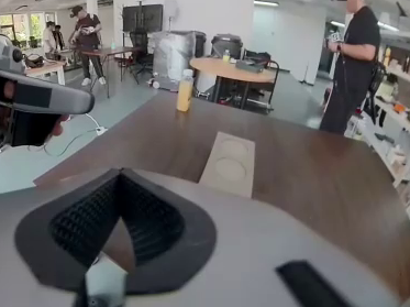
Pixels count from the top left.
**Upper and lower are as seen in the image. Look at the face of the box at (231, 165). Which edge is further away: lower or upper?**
The upper edge.

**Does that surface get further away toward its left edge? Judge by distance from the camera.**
No.

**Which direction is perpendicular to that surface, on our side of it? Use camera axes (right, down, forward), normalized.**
[0.22, -0.74, -0.63]

